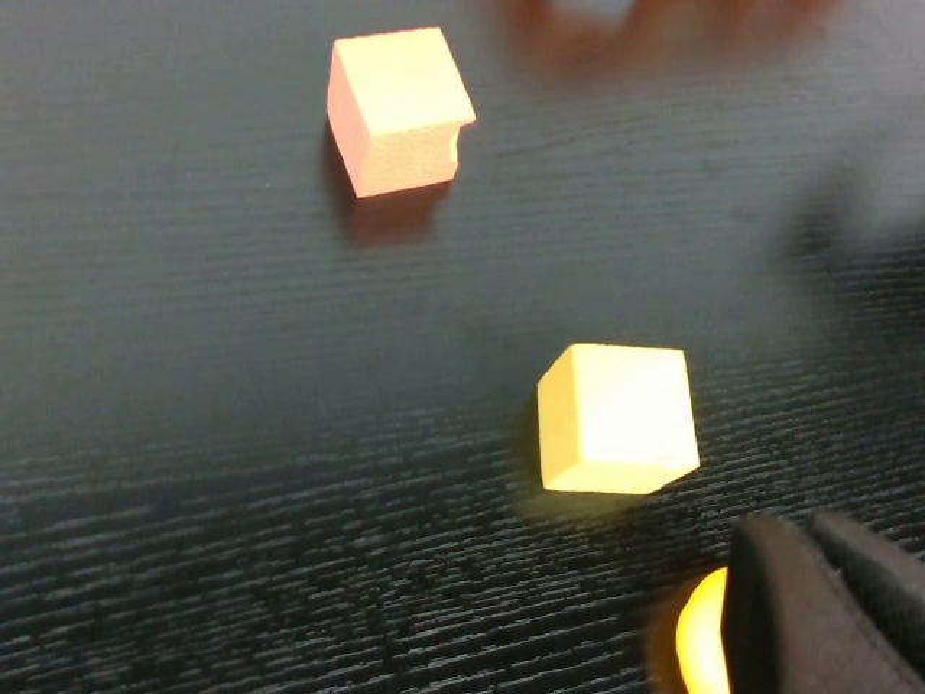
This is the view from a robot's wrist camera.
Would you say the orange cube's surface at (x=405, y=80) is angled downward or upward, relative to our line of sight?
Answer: upward
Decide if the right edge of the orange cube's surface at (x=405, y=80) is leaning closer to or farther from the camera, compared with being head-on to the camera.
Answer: farther from the camera
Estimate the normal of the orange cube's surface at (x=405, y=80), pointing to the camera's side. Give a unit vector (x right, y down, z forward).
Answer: [0.20, -0.41, -0.89]
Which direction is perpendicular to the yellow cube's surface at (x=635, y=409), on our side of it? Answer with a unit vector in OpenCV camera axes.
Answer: [0.19, -0.37, -0.91]
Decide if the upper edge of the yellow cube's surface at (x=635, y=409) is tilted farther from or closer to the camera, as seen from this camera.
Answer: farther from the camera
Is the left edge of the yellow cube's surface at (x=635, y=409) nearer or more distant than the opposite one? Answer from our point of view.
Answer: nearer
